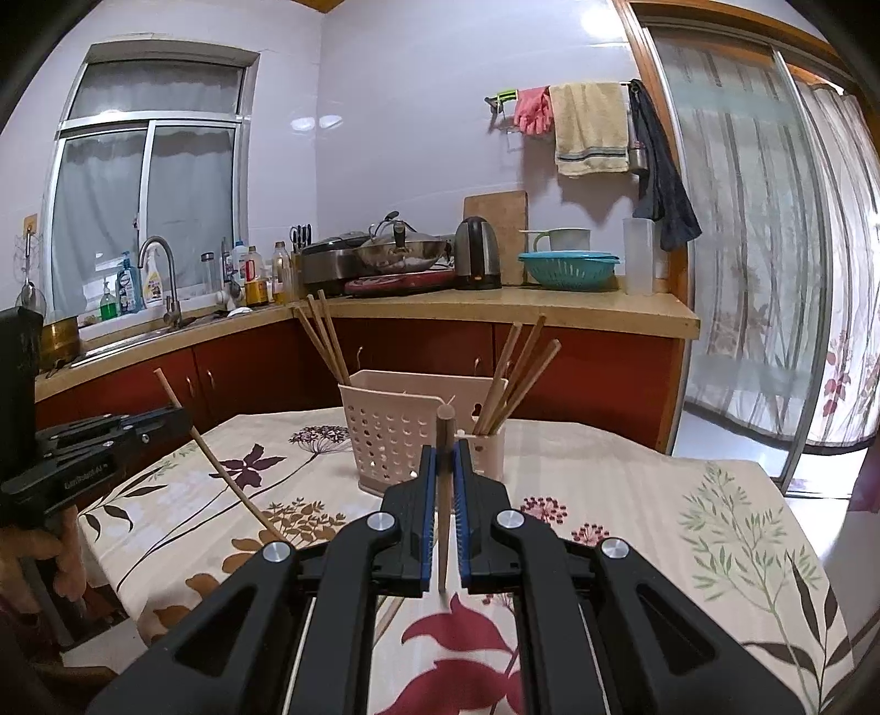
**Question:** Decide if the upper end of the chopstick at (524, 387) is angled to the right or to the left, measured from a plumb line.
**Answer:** to the right

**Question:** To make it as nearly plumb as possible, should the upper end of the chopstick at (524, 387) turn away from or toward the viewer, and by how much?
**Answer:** turn it 22° away from the viewer

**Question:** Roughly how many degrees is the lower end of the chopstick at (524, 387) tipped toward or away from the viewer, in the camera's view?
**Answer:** 38° away from the viewer

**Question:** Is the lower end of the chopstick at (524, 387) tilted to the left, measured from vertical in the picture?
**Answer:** yep

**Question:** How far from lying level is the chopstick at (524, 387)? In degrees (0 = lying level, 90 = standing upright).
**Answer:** 55°

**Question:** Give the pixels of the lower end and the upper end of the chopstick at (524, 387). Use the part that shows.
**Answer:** (489, 433) and (558, 340)

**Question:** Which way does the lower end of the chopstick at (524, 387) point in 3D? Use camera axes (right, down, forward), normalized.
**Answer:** [-0.32, 0.70, 0.64]

